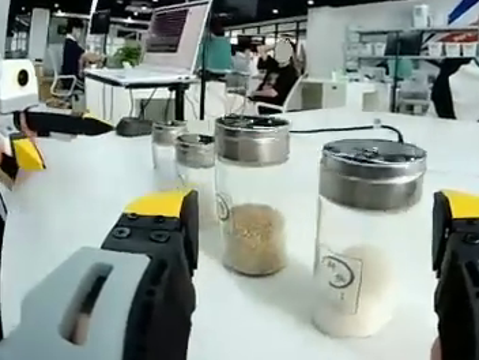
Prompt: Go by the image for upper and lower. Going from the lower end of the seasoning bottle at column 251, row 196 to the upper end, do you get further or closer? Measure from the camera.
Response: Closer.

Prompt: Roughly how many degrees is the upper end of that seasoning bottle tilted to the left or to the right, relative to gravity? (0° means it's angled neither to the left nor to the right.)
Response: 1° right.

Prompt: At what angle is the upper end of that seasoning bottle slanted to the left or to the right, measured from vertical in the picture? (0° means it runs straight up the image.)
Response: 0°.

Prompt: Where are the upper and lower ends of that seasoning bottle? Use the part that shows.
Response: column 253, row 115 and column 253, row 276

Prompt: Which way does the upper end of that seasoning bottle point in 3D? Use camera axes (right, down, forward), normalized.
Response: (0.02, -0.94, -0.35)

